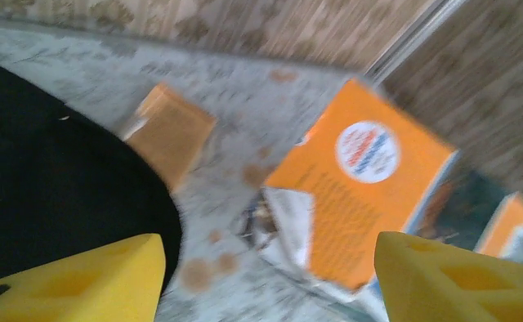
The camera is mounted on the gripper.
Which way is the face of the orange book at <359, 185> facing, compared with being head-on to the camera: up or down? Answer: Up
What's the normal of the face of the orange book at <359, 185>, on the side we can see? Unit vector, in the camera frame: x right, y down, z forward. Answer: [0.06, -0.25, -0.97]
